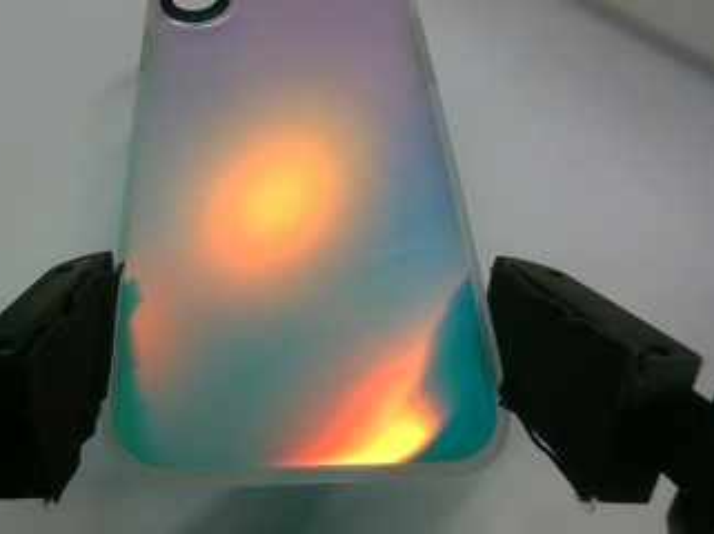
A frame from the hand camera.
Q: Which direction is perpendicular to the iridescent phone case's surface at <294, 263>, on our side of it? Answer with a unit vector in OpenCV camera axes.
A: x=0.14, y=-0.37, z=-0.92
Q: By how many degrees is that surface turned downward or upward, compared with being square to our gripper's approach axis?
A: 39 deg upward.
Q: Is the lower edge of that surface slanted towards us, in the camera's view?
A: Yes.
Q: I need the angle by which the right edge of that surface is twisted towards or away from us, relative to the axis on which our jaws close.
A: 3 deg towards us.
